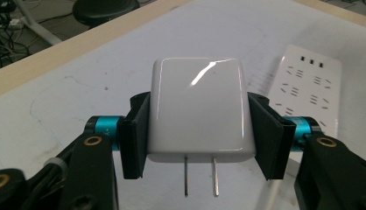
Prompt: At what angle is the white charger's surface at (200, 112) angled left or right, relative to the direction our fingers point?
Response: 1 degree left

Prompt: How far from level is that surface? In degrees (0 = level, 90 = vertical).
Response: 17 degrees

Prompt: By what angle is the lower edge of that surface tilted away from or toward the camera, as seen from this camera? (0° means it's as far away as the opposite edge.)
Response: 22 degrees toward

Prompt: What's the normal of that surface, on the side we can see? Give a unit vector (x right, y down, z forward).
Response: [0.00, -0.41, -0.91]

